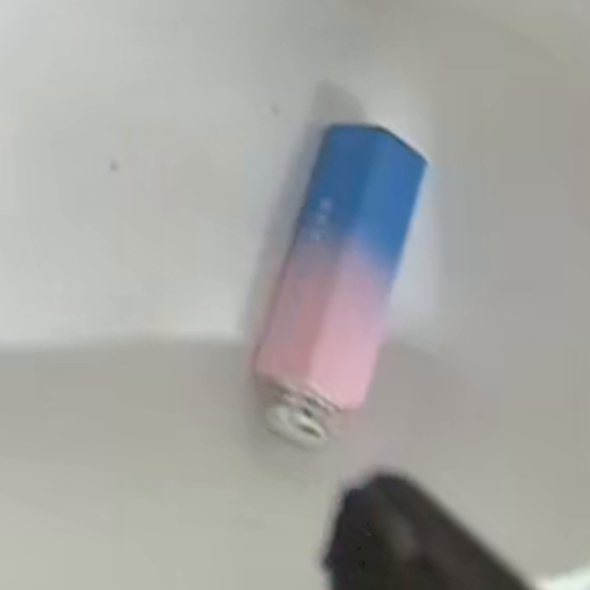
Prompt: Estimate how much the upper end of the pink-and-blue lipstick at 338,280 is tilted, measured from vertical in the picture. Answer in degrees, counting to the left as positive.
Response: -16

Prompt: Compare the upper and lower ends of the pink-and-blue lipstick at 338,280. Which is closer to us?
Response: lower

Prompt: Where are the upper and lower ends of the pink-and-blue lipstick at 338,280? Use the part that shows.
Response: 381,127 and 292,438

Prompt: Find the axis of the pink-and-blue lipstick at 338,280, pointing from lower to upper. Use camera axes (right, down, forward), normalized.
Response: x=0.34, y=-0.92, z=0.20

